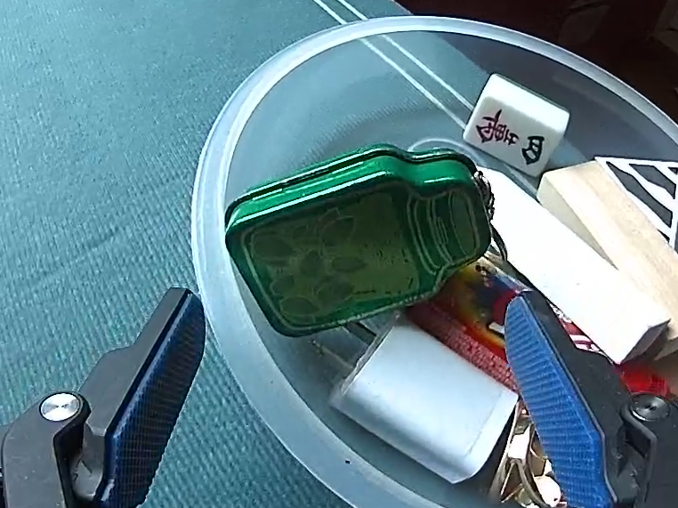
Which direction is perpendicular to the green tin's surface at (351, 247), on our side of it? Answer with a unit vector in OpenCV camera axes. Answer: [0.03, 0.45, -0.89]
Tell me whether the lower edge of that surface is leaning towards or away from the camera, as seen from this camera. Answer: away from the camera
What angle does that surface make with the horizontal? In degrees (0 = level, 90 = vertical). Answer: 61°
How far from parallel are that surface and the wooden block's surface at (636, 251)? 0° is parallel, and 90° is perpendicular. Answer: 67°
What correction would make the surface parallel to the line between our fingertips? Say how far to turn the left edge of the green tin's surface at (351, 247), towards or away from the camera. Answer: turn it 2° away from the camera
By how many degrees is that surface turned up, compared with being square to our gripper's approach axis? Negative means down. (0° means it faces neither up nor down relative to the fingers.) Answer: -1
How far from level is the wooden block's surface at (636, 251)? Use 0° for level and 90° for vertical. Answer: 13°
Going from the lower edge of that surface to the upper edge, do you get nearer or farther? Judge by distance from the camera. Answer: farther
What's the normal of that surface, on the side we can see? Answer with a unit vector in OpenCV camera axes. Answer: [-0.01, -0.65, -0.76]
